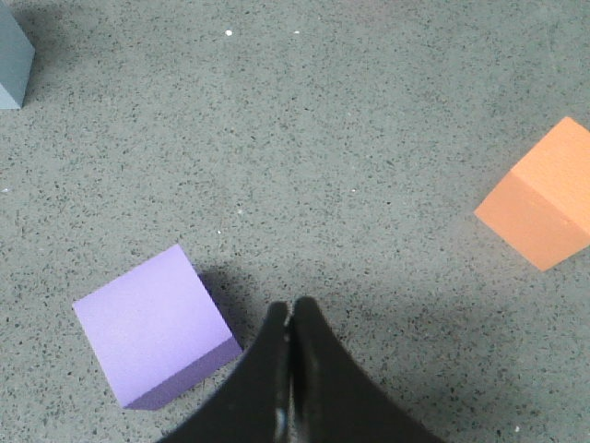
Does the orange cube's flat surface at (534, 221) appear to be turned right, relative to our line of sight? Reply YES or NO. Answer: NO
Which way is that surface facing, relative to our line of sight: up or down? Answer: Down
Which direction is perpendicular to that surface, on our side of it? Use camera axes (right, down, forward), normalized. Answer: [-0.75, 0.61, -0.28]
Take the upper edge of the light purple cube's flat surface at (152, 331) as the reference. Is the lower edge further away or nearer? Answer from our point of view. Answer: Nearer
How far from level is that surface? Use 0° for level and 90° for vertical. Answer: 1 degree
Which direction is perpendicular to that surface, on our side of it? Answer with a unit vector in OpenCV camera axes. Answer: [0.03, -0.38, -0.92]
